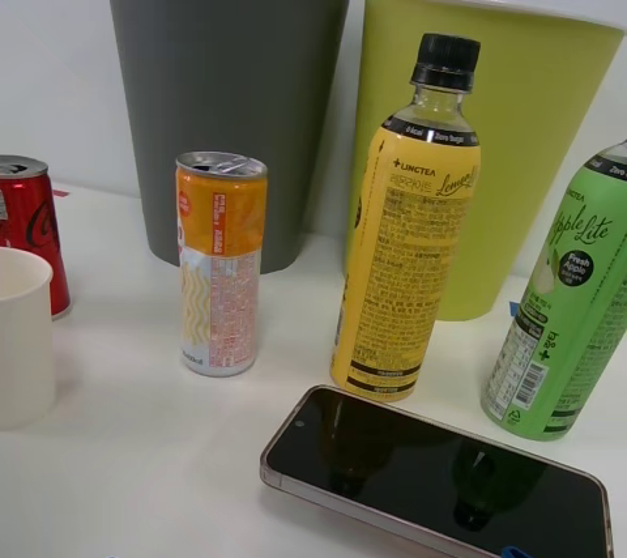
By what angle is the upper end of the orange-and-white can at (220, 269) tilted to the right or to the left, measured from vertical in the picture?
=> 0°
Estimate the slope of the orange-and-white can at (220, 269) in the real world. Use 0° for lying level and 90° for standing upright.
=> 88°
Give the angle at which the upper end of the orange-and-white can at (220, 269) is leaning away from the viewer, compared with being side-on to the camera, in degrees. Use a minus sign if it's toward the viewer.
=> -23
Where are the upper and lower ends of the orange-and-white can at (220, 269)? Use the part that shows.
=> (219, 152) and (220, 375)
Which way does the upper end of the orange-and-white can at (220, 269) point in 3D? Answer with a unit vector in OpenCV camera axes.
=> x=0.11, y=-0.92, z=-0.39
